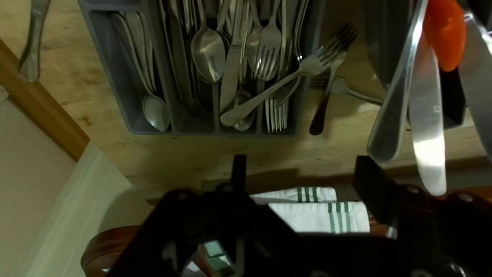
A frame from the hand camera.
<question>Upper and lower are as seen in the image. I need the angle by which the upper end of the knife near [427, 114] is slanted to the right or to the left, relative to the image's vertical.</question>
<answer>3 degrees left</answer>
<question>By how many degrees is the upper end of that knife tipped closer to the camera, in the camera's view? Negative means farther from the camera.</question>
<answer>1</answer>
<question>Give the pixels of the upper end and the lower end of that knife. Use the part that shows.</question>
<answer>[423, 32] and [431, 195]</answer>
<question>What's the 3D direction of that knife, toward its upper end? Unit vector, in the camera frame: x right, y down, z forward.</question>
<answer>(-0.08, -1.00, -0.05)</answer>
